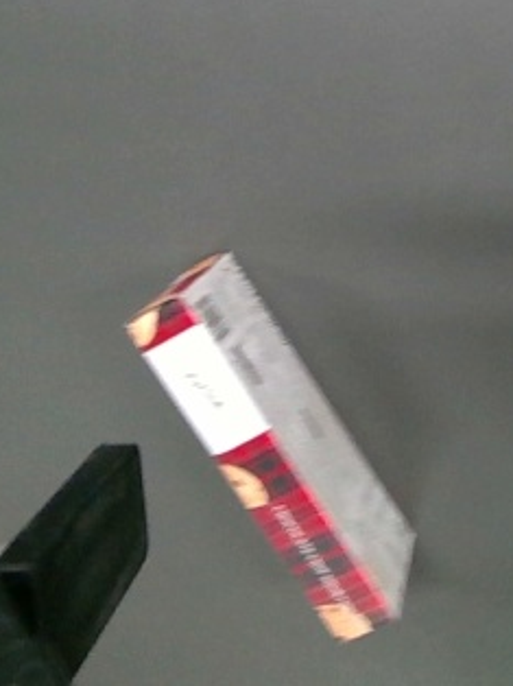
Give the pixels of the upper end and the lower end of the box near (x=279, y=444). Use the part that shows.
(x=169, y=282) and (x=398, y=615)
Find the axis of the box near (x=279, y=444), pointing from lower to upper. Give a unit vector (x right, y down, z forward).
(-0.55, -0.81, -0.20)
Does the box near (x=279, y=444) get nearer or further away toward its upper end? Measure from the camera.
Nearer
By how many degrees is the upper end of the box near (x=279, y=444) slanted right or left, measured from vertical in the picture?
34 deg left
